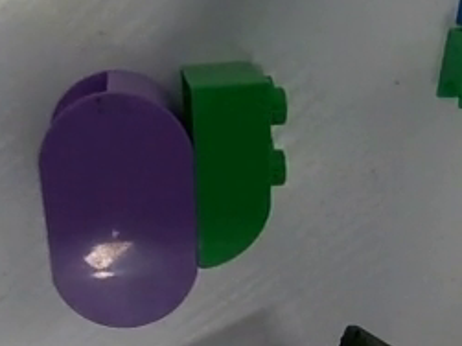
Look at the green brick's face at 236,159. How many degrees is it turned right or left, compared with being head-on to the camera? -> Right by 11 degrees
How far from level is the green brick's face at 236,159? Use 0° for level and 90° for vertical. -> 3 degrees
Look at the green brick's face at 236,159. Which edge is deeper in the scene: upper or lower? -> Lower
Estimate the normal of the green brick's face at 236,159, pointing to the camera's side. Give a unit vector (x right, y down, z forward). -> x=0.18, y=0.27, z=-0.95
